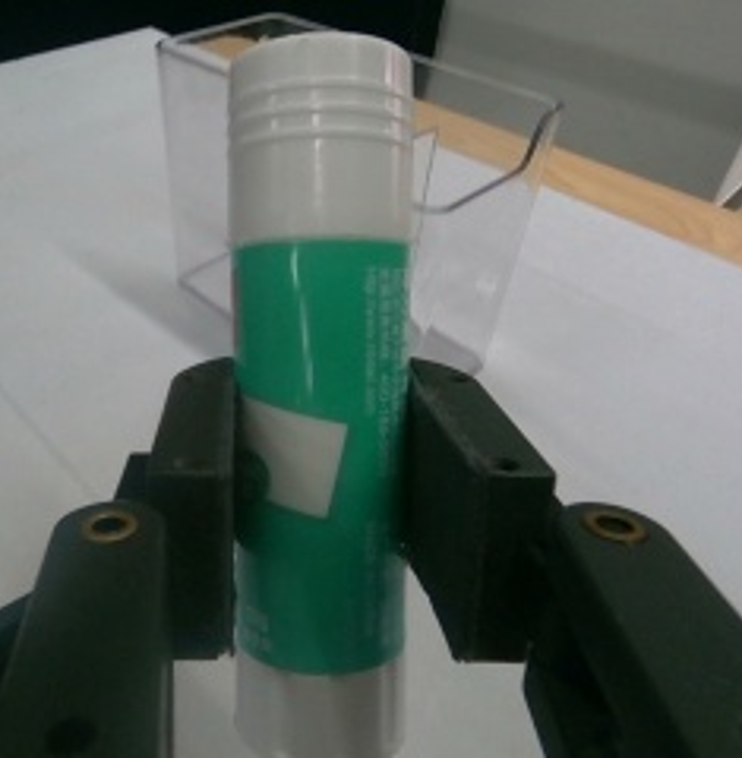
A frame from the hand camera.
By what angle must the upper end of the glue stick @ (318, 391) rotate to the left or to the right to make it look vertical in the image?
turn it 1° right
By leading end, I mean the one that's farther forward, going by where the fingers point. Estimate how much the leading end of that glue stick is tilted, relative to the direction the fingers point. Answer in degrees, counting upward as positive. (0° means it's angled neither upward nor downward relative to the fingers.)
75
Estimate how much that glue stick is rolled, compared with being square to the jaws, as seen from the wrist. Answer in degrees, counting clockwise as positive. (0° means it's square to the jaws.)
-2
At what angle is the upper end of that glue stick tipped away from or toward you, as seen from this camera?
5° toward
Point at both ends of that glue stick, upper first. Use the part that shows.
(310, 33) and (325, 756)
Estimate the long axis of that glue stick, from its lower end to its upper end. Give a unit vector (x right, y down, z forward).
x=-0.02, y=-1.00, z=-0.05
